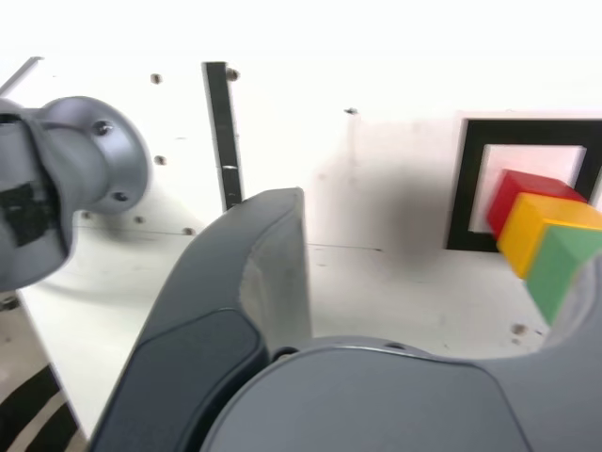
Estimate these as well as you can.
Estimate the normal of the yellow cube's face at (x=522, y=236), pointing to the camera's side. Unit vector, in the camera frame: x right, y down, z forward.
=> (-0.98, -0.15, 0.10)
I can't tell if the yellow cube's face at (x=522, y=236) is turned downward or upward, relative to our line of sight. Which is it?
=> up
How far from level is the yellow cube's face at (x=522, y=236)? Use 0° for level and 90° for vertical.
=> 89°
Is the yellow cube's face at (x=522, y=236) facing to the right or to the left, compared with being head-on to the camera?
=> left
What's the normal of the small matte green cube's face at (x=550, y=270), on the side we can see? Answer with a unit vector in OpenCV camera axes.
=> (-1.00, -0.09, 0.04)
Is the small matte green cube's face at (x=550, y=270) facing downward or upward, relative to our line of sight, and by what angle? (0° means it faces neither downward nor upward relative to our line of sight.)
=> 7° up
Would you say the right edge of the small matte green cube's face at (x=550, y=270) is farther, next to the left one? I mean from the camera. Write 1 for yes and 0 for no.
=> 0
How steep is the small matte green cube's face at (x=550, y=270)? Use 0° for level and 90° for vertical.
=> 84°
